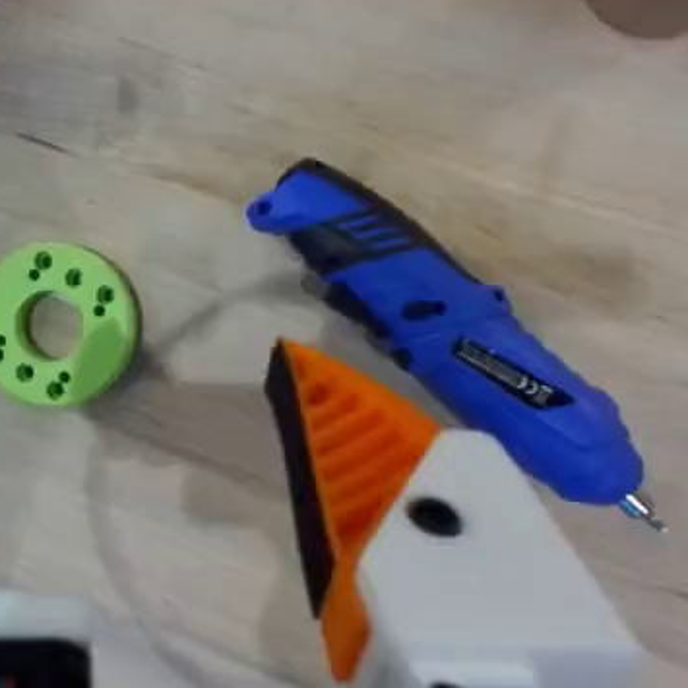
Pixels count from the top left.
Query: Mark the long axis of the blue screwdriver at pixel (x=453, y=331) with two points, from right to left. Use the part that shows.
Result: (x=667, y=529) and (x=282, y=173)
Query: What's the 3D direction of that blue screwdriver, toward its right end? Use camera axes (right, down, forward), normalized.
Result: [0.69, 0.72, 0.04]
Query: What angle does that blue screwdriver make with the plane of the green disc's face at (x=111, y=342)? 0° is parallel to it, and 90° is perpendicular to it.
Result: 4°
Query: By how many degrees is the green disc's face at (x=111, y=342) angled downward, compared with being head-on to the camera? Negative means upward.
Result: 2
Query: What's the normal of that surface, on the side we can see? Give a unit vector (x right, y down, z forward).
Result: [0.13, 0.03, -0.99]
